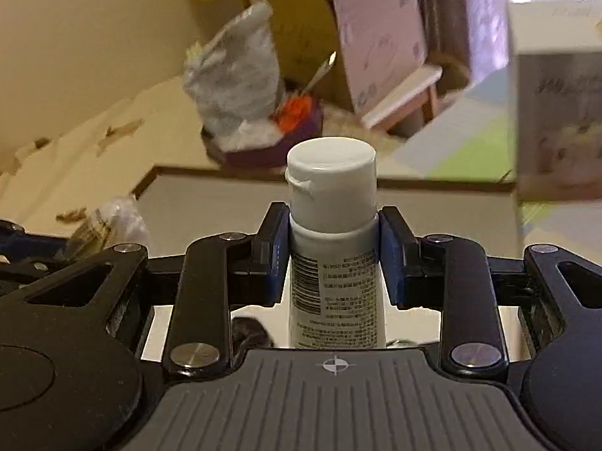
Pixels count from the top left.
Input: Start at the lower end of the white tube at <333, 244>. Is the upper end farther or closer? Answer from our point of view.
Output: closer
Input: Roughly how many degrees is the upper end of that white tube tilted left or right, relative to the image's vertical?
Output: 2 degrees left
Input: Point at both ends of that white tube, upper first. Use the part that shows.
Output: <328, 137> and <337, 350>
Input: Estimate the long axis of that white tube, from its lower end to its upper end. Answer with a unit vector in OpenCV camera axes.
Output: x=-0.06, y=-0.93, z=-0.37
